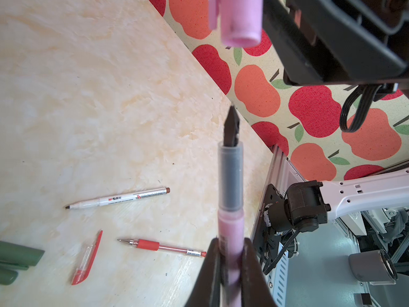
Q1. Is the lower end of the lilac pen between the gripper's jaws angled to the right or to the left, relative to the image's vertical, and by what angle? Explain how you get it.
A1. Ends: lower (x=232, y=306); upper (x=230, y=105)
Result: 1° to the right

